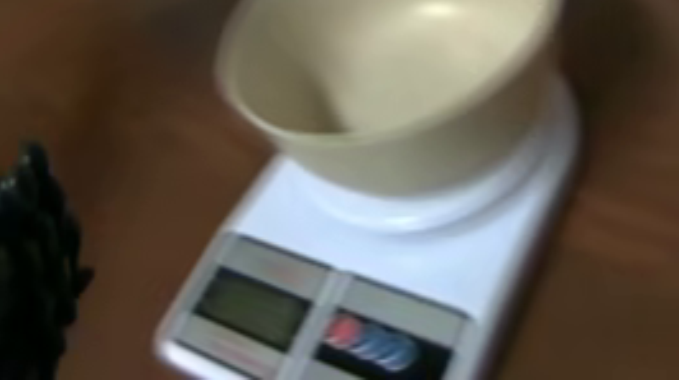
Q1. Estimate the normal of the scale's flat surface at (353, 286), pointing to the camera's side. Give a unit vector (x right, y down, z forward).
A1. (-0.41, -0.52, -0.75)

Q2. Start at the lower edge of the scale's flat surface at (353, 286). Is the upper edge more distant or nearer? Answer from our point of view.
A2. More distant

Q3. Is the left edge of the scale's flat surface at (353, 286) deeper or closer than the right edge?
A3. Deeper

